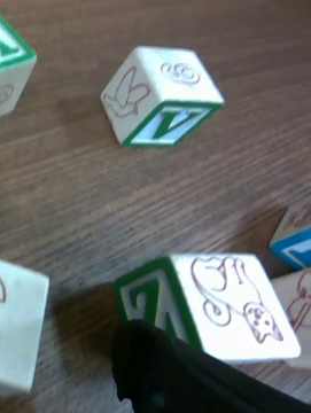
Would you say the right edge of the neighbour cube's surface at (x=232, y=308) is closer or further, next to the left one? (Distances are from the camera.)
Further
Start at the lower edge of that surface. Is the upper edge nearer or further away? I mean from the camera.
Further away
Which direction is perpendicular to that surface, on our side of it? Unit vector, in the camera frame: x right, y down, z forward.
x=0.57, y=-0.44, z=-0.69
